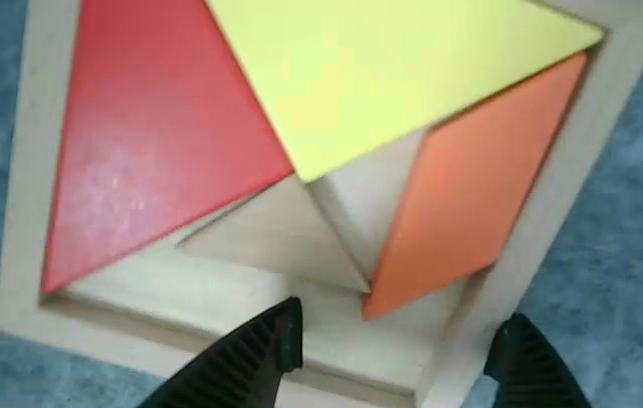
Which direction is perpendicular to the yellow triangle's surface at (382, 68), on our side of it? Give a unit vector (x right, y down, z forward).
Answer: (-0.01, 0.25, -0.97)
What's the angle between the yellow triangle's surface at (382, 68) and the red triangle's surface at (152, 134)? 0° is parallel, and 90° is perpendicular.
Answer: 3°.
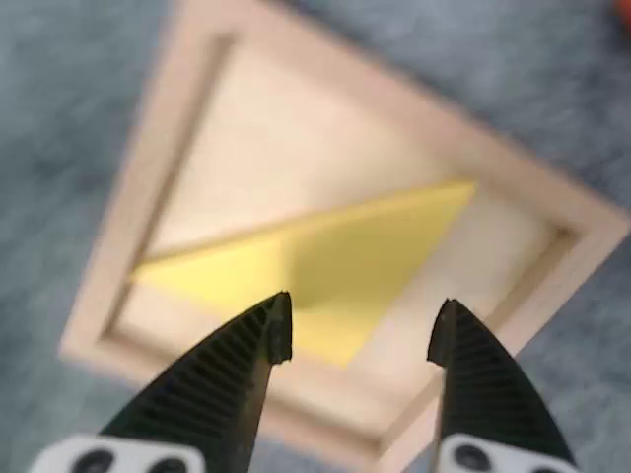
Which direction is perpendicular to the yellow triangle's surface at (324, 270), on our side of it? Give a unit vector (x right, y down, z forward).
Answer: (-0.02, 0.46, -0.89)
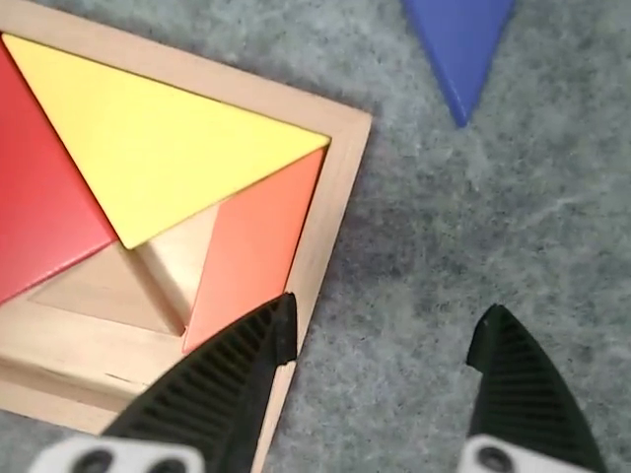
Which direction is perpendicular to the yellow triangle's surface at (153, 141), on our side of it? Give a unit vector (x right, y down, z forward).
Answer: (0.00, 0.15, -0.99)
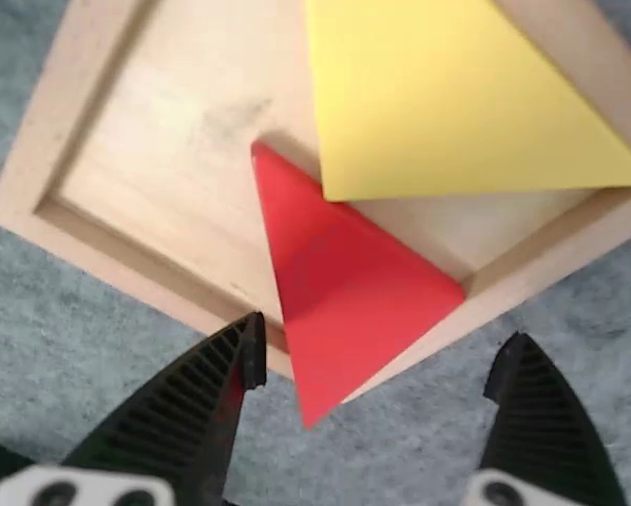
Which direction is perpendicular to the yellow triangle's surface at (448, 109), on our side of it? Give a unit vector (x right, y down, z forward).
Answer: (-0.08, 0.63, -0.78)
